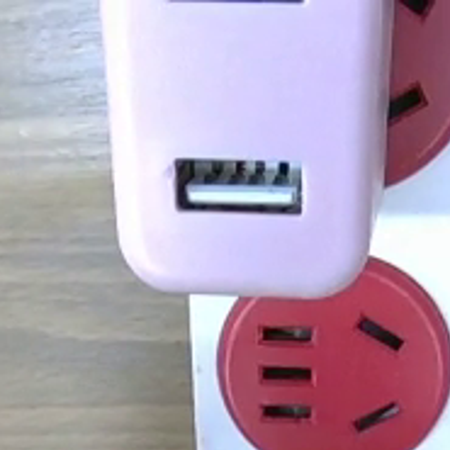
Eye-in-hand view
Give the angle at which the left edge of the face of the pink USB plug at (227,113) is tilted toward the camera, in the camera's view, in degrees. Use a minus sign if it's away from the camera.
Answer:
-6
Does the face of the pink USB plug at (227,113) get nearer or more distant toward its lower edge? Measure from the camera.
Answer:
More distant
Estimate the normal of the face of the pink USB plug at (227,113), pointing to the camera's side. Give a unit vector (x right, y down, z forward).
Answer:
[-0.10, 0.24, -0.96]
